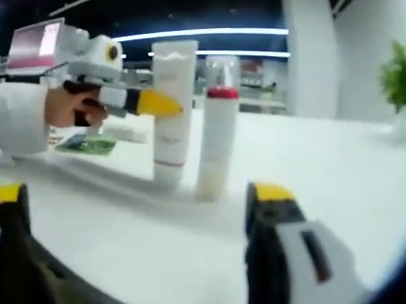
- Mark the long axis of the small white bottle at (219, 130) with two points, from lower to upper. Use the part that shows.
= (206, 201) and (224, 57)
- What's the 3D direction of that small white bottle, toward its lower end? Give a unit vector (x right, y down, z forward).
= (-0.12, 0.96, 0.27)
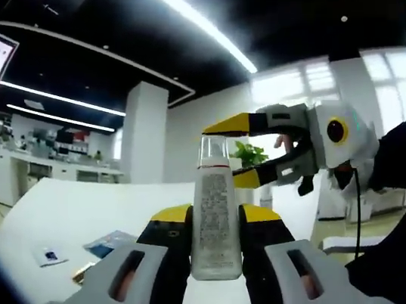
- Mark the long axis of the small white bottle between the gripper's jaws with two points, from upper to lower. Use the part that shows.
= (213, 136) and (216, 280)
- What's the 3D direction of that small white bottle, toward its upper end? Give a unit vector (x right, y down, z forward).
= (0.04, -0.66, 0.75)
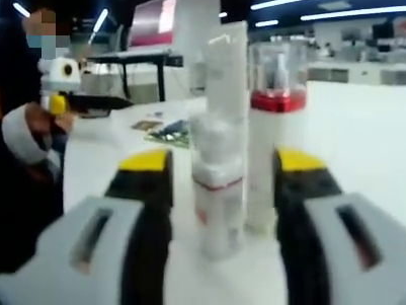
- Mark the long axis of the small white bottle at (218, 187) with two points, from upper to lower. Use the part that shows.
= (213, 114) and (223, 258)
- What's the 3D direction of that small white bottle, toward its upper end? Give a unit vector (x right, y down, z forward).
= (-0.06, -0.95, -0.31)
